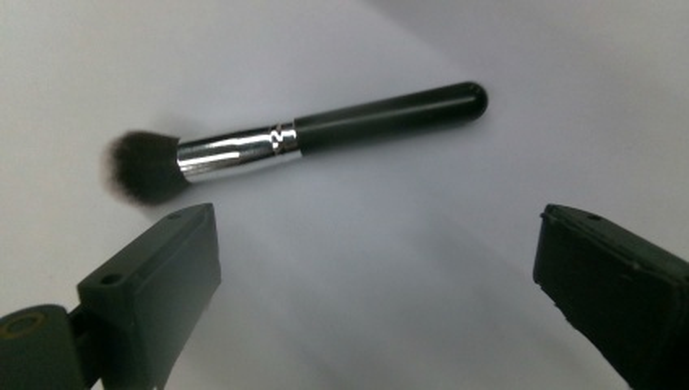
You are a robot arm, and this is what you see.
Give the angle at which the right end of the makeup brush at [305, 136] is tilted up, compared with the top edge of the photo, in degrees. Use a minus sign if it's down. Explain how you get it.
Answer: Ends: right [486, 97]; left [111, 179]
Result: 12
